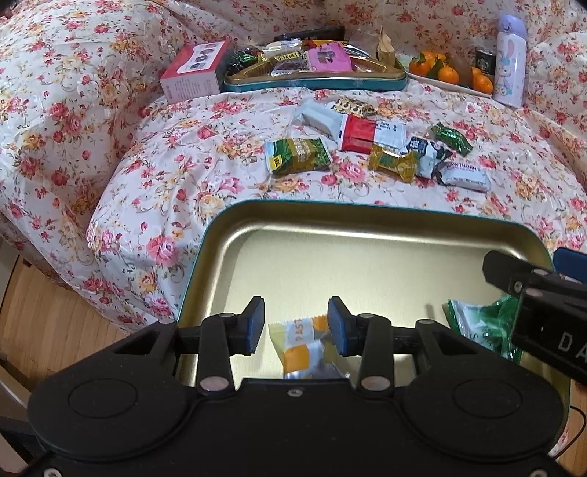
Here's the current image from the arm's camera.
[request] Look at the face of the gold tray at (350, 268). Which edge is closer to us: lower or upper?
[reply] Lower
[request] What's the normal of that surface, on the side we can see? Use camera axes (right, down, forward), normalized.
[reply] (-0.09, -0.49, -0.87)
